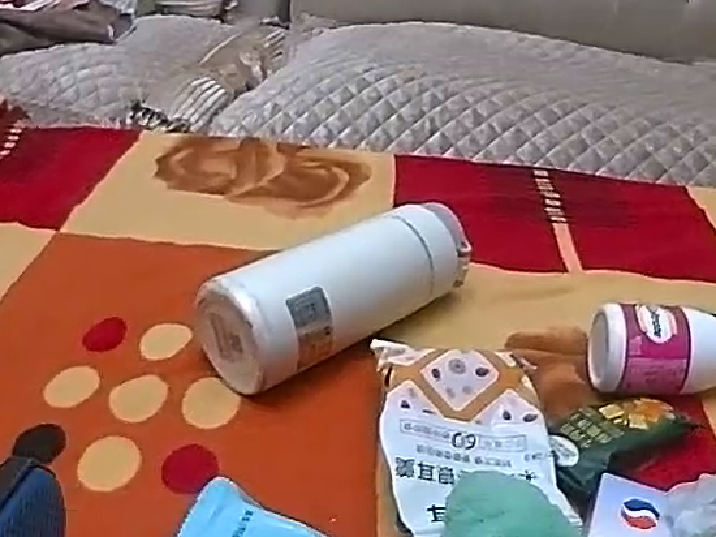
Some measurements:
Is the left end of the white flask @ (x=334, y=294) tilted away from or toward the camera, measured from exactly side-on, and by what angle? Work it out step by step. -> Ends: left (x=204, y=356); right (x=464, y=232)
Axis, right to left (right, down, forward): x=-0.72, y=0.33, z=-0.61
Result: toward by 36°
